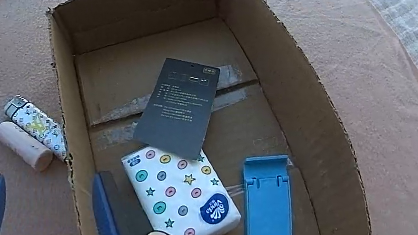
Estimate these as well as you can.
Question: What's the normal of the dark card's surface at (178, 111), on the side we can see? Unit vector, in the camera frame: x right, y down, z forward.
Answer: (0.09, -0.67, -0.73)

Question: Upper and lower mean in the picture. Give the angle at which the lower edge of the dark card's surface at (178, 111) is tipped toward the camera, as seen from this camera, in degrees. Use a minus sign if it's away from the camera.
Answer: 43

